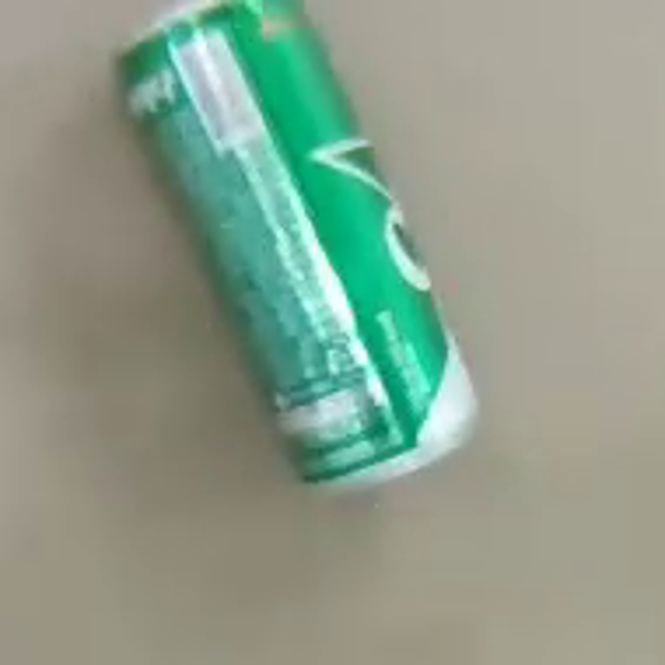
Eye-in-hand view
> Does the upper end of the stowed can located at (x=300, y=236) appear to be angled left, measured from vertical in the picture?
Yes
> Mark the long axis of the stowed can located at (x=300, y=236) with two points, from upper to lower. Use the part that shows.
(x=196, y=1) and (x=400, y=475)
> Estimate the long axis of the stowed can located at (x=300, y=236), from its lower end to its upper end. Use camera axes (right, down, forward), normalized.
(-0.38, -0.92, 0.02)
